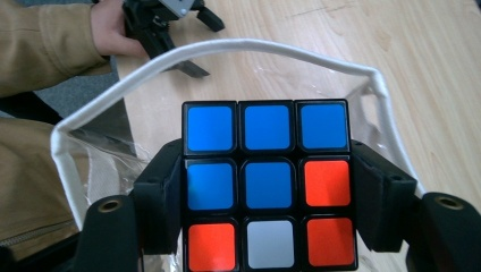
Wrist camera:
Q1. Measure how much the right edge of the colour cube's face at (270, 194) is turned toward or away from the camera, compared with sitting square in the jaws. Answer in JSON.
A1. {"direction": "none", "degrees": 0}

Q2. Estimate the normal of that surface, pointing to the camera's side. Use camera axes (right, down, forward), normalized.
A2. [0.01, -0.13, -0.99]

